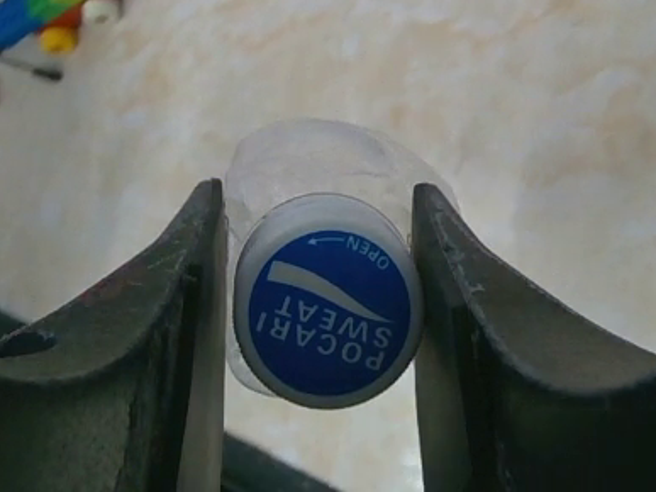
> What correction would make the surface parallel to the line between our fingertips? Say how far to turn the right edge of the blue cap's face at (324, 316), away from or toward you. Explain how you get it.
Normal (right, down, forward): x=0.04, y=0.24, z=-0.97
Line between the fingertips: x=1.00, y=0.01, z=-0.02
Result: Turn it toward me by 3 deg.
